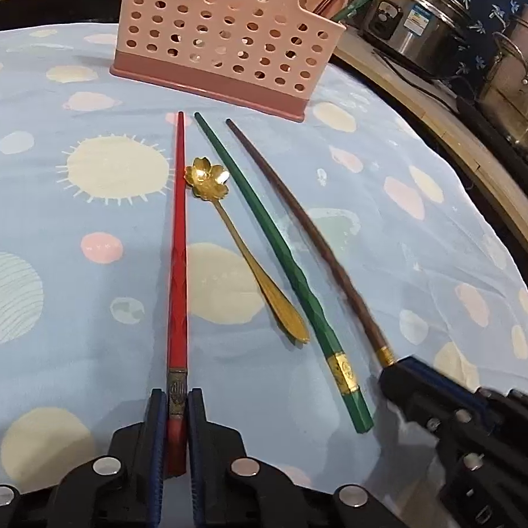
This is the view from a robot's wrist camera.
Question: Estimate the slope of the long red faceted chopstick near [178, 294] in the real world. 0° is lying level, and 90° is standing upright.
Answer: 2°

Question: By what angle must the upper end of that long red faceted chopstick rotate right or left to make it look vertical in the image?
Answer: turn it left by 1°

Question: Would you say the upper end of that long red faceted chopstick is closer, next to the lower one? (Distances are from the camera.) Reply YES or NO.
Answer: NO

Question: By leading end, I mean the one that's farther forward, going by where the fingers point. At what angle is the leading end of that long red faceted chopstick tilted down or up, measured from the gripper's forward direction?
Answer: up by 43°

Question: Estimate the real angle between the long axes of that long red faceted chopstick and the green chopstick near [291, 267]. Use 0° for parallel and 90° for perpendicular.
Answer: 18°

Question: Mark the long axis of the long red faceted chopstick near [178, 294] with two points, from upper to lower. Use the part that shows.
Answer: [181, 111] and [175, 476]

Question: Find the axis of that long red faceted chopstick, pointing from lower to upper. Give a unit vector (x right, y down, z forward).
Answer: x=-0.13, y=-0.78, z=0.61

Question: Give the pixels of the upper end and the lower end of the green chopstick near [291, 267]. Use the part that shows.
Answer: [195, 112] and [366, 432]

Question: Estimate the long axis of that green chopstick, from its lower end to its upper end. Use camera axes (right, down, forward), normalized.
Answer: x=-0.40, y=-0.79, z=0.46

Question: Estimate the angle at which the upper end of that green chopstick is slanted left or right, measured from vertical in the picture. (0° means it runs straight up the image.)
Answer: left by 28°

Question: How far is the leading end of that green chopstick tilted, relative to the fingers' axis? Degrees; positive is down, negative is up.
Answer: -47

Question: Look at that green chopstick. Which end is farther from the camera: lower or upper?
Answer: upper

